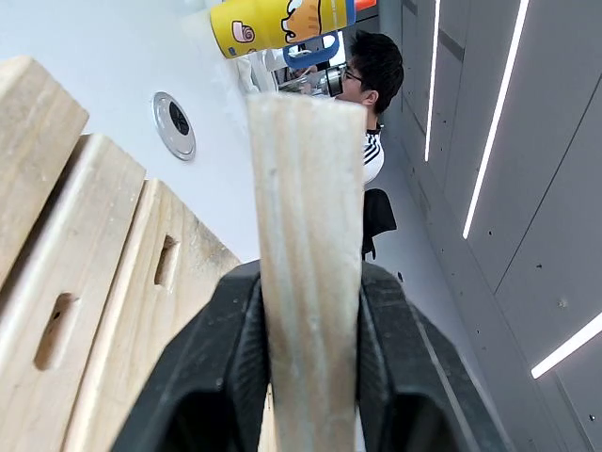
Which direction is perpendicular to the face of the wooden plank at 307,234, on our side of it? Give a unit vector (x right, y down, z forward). x=-0.05, y=0.08, z=-1.00
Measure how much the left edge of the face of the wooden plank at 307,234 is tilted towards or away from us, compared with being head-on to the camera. 2 deg away from us
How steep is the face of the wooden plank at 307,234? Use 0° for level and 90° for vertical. 82 deg
